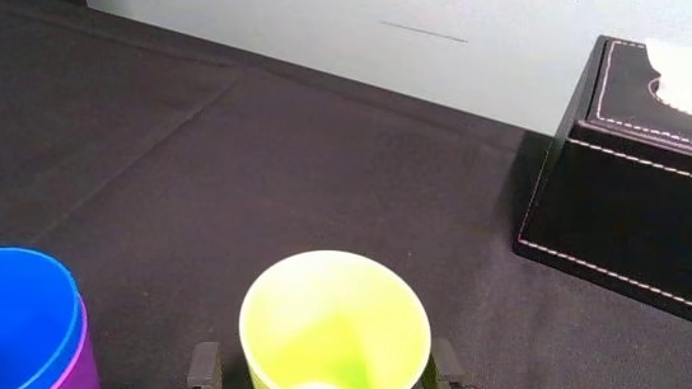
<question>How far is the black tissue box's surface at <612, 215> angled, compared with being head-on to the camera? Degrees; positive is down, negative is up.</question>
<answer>37</answer>
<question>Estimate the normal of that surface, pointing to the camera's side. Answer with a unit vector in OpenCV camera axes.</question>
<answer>[-0.43, 0.57, -0.70]</answer>
